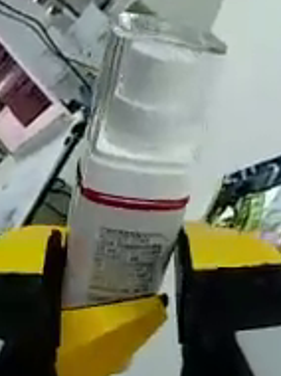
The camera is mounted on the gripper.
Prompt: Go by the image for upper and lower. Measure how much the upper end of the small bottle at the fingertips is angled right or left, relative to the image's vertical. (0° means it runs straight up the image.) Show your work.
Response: Ends: upper <162, 18>; lower <107, 314>
Result: right by 11°

